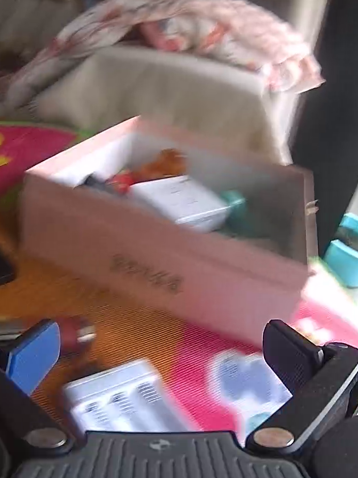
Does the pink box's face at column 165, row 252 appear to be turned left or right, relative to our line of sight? left
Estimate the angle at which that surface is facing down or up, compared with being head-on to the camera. down by 28 degrees
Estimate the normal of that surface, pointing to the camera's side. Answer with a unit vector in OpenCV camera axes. x=-0.27, y=0.42, z=-0.87
